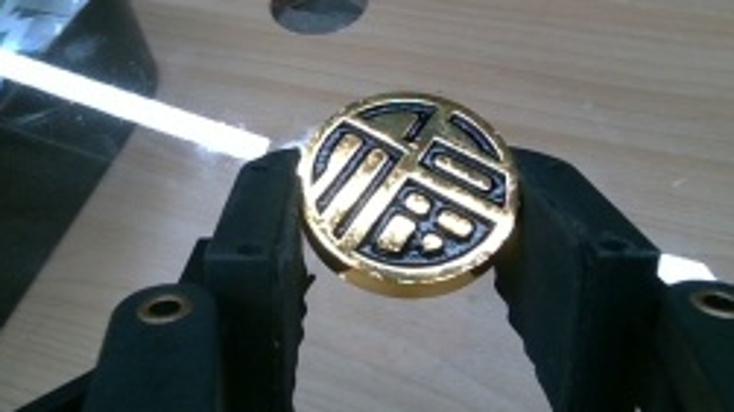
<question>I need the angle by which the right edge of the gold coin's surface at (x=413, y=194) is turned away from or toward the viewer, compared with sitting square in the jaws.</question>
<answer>5° toward</answer>
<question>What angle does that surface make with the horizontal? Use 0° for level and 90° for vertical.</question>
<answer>7°</answer>
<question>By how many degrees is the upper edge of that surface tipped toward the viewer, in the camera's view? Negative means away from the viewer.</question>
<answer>-27</answer>
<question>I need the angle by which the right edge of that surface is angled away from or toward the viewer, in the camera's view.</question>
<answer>0°</answer>
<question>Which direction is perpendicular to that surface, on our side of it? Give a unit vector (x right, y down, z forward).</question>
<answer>(-0.06, -0.43, -0.90)</answer>
